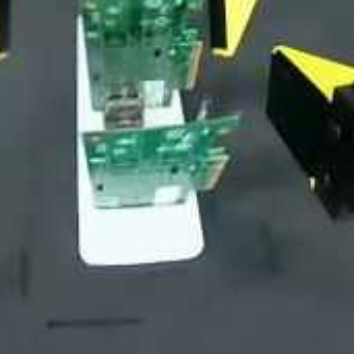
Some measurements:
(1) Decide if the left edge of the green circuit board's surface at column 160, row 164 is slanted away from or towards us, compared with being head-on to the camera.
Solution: Towards us
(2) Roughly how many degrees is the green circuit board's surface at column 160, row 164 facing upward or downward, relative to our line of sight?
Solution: 69 degrees downward
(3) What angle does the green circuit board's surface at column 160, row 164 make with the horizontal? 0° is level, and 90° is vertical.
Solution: 89 degrees
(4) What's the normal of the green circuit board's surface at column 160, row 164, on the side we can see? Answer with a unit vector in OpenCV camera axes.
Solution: [0.13, 0.94, -0.33]
